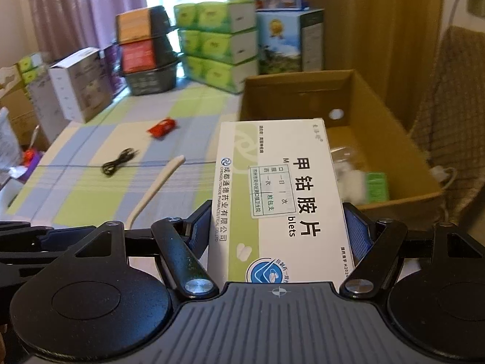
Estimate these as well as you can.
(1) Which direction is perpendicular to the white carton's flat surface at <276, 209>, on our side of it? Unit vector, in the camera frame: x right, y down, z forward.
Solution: [-0.09, -0.56, -0.82]
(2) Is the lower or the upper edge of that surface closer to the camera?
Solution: Lower.
